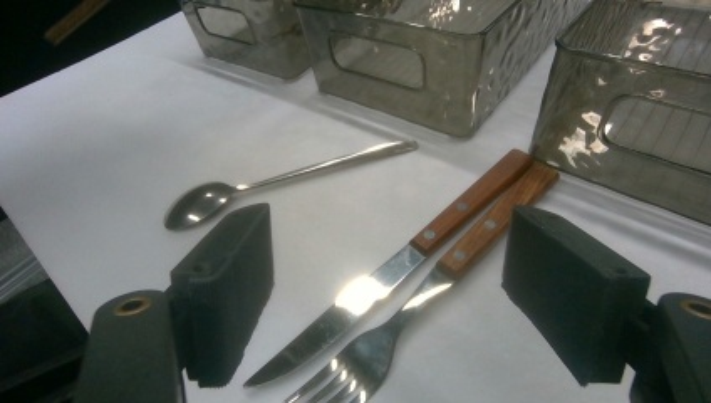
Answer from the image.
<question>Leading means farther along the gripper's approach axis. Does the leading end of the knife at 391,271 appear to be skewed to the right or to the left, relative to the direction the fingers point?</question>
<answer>Right.</answer>
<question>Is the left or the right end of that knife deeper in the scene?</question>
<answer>The right end.</answer>
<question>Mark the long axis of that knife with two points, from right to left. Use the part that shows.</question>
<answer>526,154 and 250,392</answer>
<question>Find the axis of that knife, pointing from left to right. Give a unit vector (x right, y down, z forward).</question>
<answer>x=0.77, y=-0.59, z=0.26</answer>
